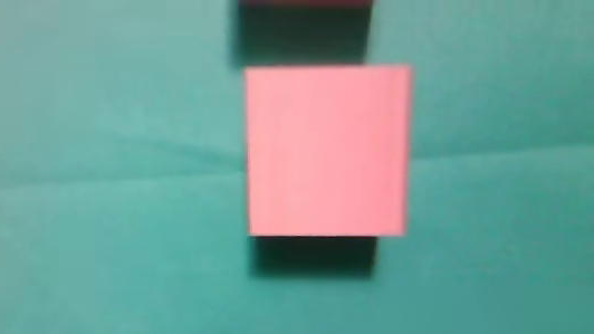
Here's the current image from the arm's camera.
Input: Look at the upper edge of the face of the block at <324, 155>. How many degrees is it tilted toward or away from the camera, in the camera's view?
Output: toward by 2 degrees
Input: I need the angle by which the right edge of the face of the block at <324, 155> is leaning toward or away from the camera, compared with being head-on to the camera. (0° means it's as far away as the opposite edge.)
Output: away by 4 degrees
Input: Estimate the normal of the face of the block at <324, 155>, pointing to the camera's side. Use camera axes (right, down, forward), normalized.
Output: [0.02, 0.06, -1.00]
